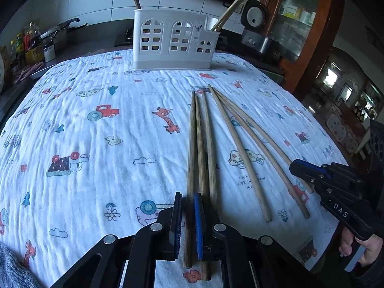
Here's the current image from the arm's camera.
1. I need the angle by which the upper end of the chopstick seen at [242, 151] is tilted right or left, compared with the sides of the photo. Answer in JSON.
{"direction": "left", "degrees": 24}
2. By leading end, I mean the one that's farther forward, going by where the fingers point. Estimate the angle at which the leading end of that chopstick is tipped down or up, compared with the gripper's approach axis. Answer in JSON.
{"direction": "up", "degrees": 41}
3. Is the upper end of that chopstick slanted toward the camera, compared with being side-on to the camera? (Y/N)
N
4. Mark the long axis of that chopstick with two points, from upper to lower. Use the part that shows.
[208, 85] and [268, 221]
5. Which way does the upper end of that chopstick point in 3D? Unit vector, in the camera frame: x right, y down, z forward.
x=-0.19, y=-0.76, z=0.62
